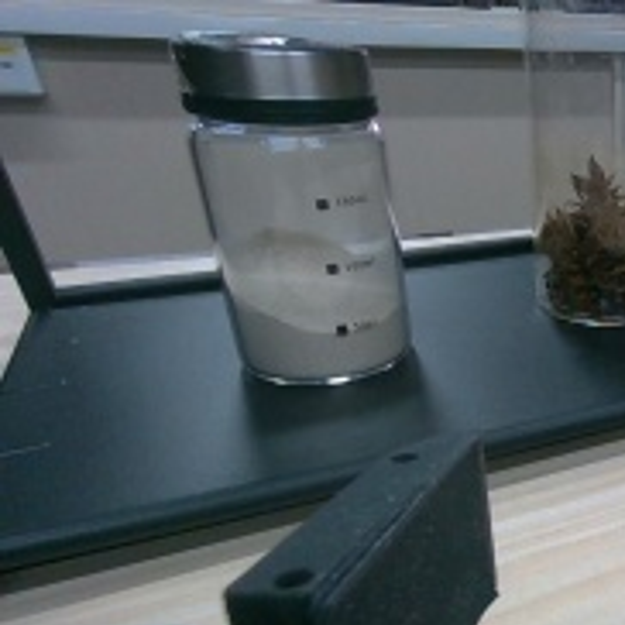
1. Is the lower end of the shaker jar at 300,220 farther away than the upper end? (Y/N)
Y
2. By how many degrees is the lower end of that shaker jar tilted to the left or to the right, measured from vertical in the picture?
13 degrees to the right
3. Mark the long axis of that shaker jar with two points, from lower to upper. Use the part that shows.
337,383 and 259,35
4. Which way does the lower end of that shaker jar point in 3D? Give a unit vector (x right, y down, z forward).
[0.17, 0.94, 0.30]
